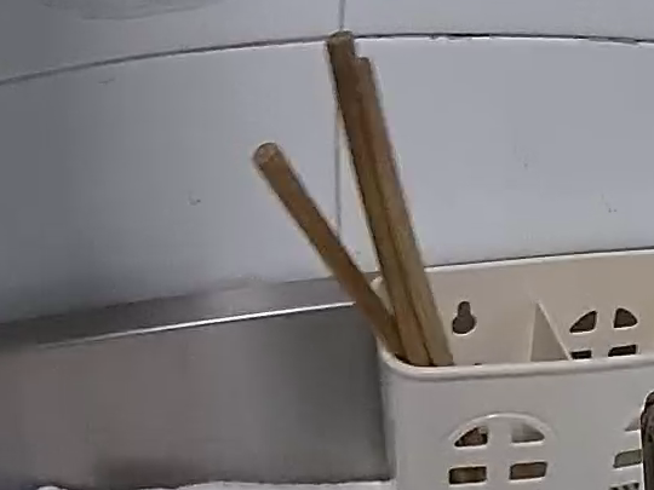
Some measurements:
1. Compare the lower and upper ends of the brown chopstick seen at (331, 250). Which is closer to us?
The upper end.
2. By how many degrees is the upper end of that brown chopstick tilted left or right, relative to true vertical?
Left by 25 deg.
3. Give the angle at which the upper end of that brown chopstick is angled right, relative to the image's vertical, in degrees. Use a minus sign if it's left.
-35
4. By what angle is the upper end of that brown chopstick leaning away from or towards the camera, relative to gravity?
Towards the camera by 17 deg.
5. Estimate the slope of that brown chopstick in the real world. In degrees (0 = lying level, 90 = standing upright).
61 deg.
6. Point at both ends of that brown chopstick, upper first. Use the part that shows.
(260, 145) and (406, 354)
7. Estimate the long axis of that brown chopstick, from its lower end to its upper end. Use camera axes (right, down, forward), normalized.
[-0.46, -0.64, -0.62]
